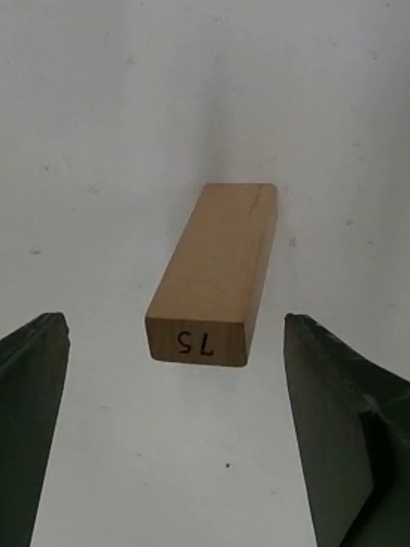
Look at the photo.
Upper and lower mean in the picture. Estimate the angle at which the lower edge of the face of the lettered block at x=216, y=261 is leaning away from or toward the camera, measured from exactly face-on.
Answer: toward the camera by 57 degrees
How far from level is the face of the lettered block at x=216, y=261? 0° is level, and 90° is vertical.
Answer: 89 degrees
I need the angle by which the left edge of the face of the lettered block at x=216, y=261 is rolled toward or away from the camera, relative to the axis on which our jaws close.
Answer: away from the camera by 5 degrees
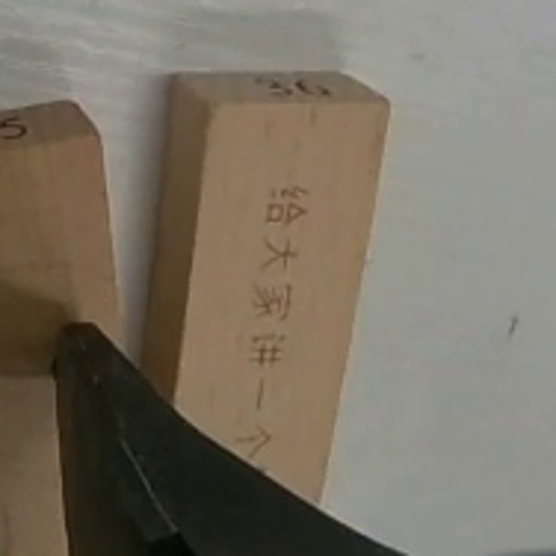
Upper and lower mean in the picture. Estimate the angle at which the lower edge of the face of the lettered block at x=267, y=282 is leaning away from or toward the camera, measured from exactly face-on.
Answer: away from the camera by 27 degrees
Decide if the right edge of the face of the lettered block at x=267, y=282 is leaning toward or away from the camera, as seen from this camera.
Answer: away from the camera
